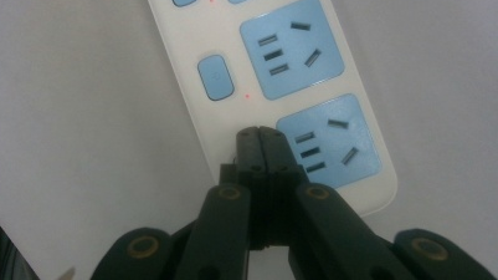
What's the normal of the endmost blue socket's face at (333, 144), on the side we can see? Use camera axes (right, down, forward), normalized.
[0.00, 0.04, -1.00]
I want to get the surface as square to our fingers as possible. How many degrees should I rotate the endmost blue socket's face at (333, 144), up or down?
turn it 18 degrees down
